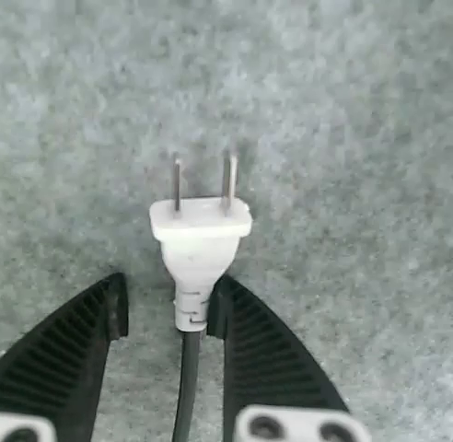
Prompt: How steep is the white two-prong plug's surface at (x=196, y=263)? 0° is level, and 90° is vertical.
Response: 10°.

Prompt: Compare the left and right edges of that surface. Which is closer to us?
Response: Left.

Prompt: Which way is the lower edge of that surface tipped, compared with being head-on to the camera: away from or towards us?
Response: Away.

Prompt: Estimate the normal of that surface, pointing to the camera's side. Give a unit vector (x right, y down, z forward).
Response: [0.22, 0.56, -0.80]

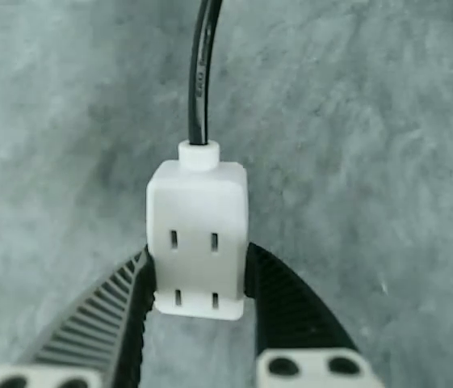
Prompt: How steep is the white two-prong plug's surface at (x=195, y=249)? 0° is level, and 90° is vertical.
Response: 9°.

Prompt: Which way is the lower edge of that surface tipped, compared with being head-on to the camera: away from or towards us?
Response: Away.

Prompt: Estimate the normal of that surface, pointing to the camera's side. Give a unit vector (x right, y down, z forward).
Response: [-0.09, 0.31, -0.95]

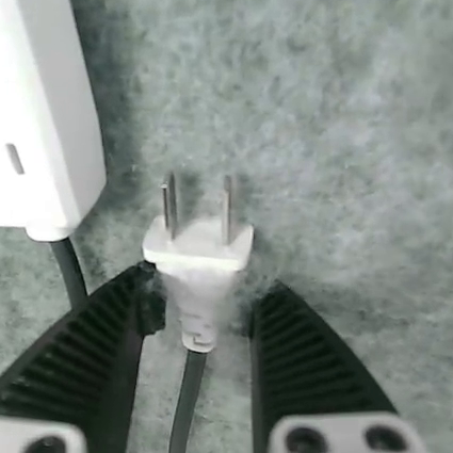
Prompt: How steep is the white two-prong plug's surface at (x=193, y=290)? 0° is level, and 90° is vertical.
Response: 8°.

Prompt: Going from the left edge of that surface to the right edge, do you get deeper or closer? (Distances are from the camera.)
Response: Closer.

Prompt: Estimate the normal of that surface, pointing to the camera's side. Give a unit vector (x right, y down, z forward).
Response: [-0.20, 0.63, -0.75]

